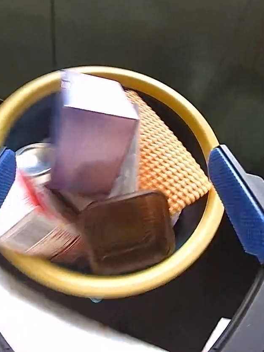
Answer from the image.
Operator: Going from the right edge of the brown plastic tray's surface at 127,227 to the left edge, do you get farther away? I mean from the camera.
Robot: No.
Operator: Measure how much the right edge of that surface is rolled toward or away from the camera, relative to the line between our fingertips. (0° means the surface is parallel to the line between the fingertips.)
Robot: 8 deg away.
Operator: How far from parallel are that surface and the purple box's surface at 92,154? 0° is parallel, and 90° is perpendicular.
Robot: 20 deg.
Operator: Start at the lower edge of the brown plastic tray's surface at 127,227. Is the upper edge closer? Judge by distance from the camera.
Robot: Yes.
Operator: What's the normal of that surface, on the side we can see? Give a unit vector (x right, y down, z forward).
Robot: (0.24, 0.36, -0.90)
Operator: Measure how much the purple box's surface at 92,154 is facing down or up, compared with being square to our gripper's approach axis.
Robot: 6 deg down.
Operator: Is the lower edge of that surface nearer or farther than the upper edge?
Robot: Farther.
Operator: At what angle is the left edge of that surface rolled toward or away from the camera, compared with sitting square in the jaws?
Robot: 11 deg toward.
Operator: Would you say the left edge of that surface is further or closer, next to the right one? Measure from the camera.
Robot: Closer.
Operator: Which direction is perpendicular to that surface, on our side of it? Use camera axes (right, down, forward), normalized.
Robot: (0.27, 0.65, -0.71)
